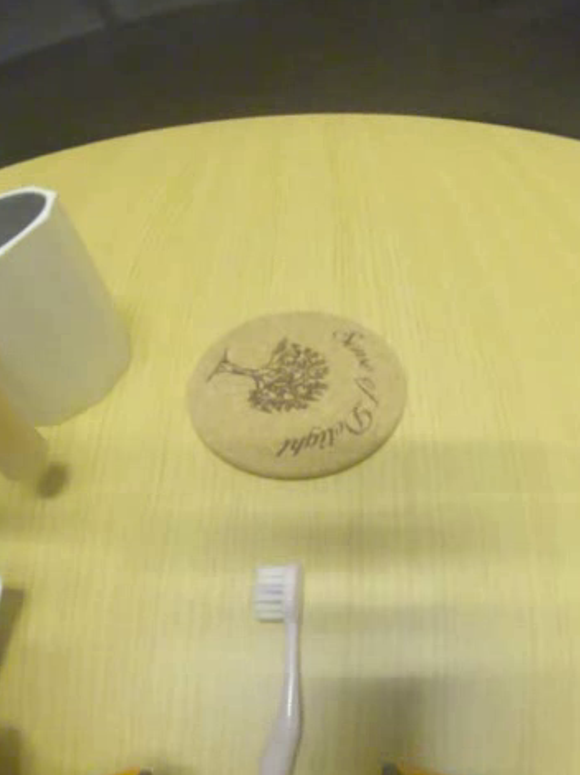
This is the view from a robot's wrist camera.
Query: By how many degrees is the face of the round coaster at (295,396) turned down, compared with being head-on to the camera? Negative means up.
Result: -36
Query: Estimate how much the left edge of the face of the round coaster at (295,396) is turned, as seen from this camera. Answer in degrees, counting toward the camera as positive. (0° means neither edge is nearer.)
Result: -3
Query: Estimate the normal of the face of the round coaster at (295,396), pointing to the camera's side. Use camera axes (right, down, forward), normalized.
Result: [-0.05, -0.60, -0.80]
